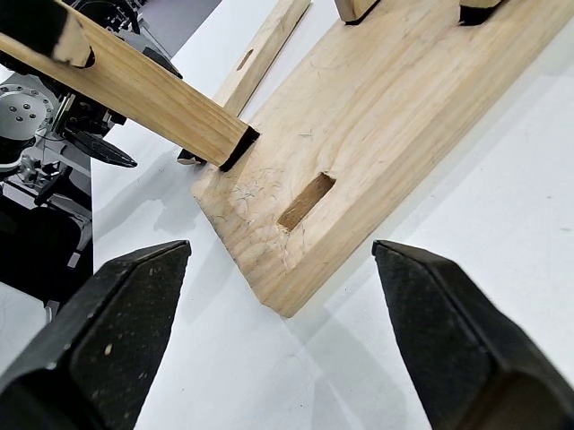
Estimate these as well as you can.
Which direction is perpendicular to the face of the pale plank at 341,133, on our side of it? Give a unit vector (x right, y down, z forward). [-0.53, -0.48, -0.69]
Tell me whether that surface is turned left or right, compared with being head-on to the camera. left
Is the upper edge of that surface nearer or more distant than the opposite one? more distant
